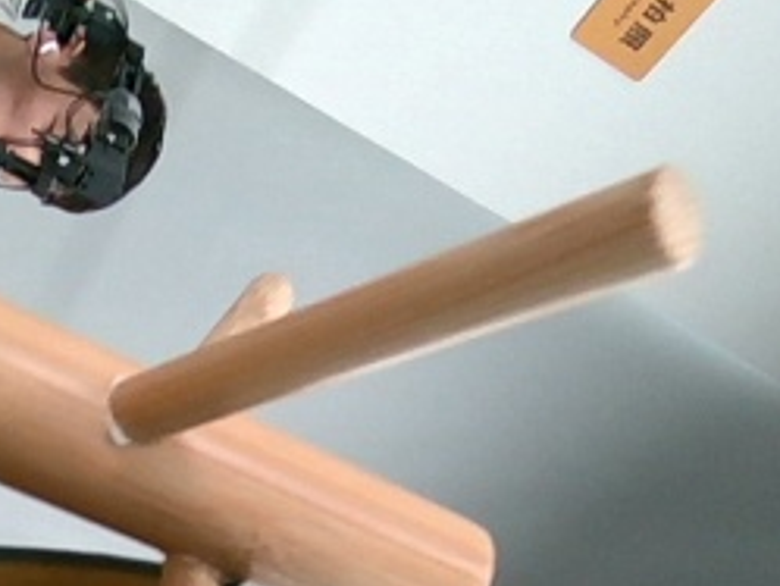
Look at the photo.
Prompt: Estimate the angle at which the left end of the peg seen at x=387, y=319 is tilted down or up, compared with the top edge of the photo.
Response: 20 deg down

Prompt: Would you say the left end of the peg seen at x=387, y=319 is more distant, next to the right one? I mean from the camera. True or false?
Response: true

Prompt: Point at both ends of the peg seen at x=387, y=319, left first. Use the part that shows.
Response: x=114, y=421 and x=698, y=205

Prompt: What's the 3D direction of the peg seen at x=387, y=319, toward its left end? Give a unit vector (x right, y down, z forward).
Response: [-0.78, 0.27, 0.57]

